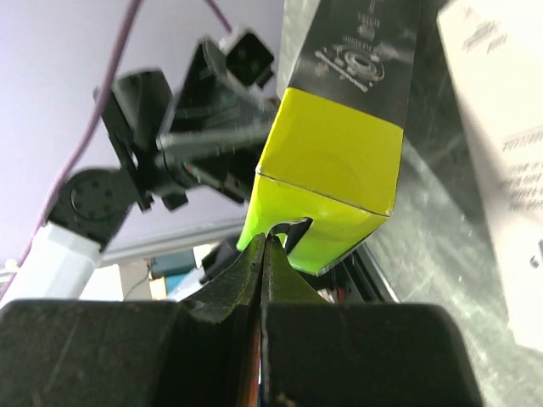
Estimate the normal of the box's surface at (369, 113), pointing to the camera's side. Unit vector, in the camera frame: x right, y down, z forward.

(0.03, -0.43, -0.90)

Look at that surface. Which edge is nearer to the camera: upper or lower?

lower

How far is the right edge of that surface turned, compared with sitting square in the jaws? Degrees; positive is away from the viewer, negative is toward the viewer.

3

